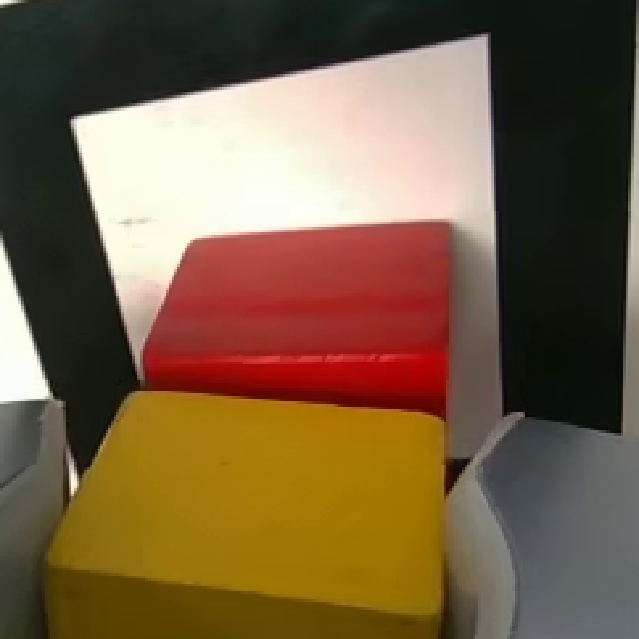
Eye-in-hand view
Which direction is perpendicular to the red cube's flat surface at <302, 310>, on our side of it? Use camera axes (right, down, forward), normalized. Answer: (-0.06, -0.88, -0.48)
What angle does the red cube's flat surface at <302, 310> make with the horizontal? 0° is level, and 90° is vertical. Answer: 89°
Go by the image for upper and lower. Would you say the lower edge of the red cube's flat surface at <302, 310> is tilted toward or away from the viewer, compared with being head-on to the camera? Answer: toward the viewer
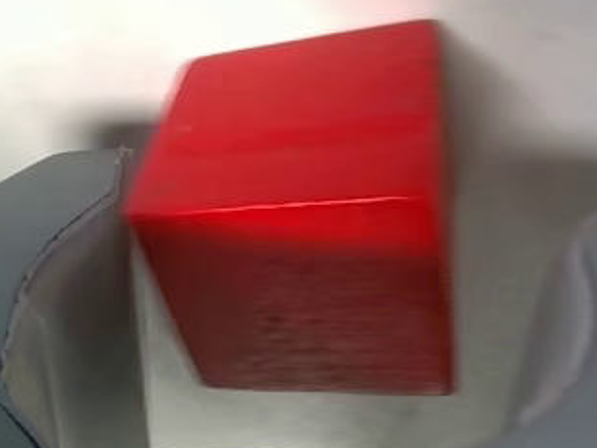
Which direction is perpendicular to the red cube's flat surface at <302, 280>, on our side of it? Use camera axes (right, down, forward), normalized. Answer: (-0.09, 0.63, -0.77)
